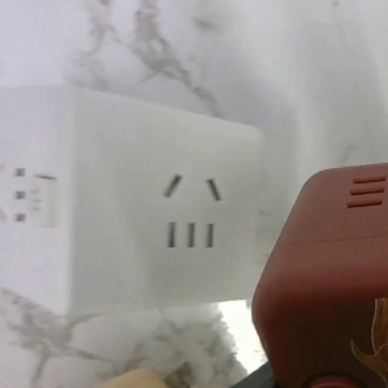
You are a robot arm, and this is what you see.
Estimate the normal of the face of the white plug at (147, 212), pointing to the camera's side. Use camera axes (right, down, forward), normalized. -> (0.51, 0.12, -0.85)
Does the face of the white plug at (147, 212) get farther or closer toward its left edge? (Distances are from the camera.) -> Closer.
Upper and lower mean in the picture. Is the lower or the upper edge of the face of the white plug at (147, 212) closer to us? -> Upper.
